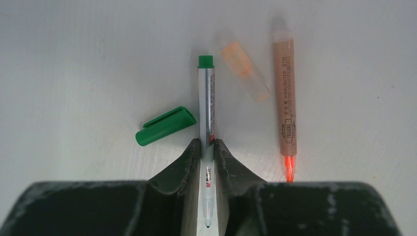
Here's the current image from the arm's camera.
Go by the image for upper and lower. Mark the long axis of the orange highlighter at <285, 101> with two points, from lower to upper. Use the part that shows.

<290, 182> and <281, 18>

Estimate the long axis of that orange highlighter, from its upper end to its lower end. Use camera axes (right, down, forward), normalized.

[0.14, 0.96, 0.24]

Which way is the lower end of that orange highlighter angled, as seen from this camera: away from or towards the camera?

Away

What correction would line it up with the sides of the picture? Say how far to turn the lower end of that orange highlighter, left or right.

Turn it 3 degrees left

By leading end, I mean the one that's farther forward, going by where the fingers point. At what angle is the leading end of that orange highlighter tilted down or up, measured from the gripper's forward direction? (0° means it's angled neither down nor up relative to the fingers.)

54 degrees up

